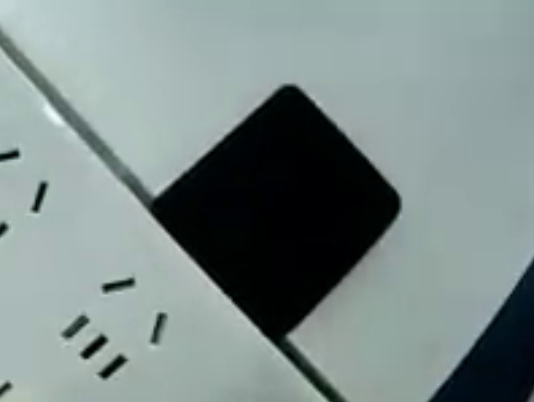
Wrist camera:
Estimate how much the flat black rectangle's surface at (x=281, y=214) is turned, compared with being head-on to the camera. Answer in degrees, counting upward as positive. 10
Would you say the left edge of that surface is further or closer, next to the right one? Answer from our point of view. Closer
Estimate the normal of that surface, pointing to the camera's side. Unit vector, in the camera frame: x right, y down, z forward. x=0.25, y=-0.18, z=-0.95
